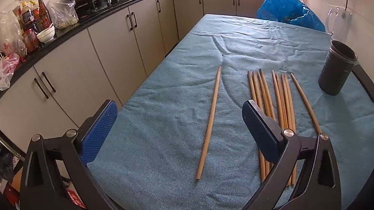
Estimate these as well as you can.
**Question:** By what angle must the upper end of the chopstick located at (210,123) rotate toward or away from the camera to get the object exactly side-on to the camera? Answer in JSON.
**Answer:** {"turn": "toward", "degrees": 37}

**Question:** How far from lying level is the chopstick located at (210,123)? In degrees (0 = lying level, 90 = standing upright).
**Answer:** 0°

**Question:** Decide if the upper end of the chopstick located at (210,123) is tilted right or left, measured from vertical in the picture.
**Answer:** right

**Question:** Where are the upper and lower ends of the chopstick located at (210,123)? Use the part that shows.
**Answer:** (219,66) and (197,179)

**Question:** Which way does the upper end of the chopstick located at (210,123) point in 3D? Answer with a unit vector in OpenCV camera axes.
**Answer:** [0.25, -0.77, 0.59]

